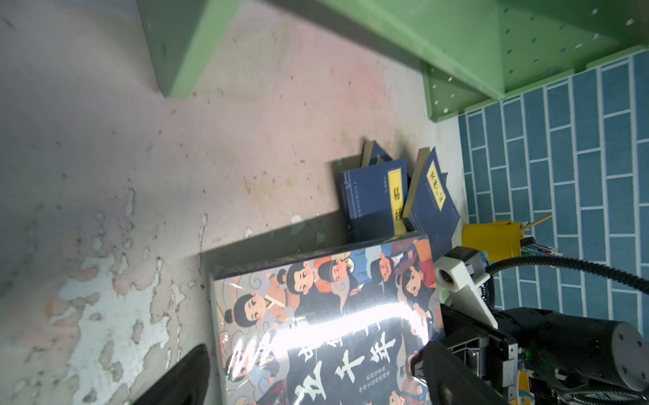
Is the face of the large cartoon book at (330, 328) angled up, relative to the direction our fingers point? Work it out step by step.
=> Normal (right, down, forward): [0.50, -0.13, -0.85]
Fingers: [-0.05, -0.38, 0.92]
Result: Yes
